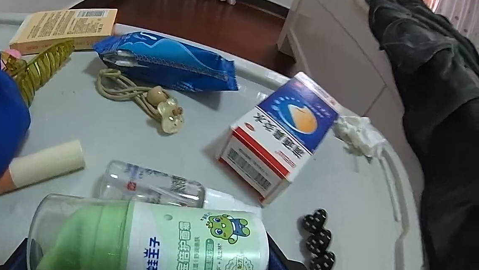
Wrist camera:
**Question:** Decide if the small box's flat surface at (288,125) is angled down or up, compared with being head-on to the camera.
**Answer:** up

